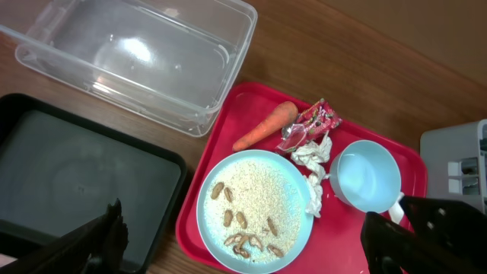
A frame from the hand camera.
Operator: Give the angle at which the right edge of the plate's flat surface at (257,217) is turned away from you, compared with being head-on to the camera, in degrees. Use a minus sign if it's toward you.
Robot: 14
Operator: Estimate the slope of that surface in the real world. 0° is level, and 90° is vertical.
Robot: 1 degree
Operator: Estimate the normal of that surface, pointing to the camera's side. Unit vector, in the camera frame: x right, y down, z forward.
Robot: x=0.20, y=-0.24, z=-0.95
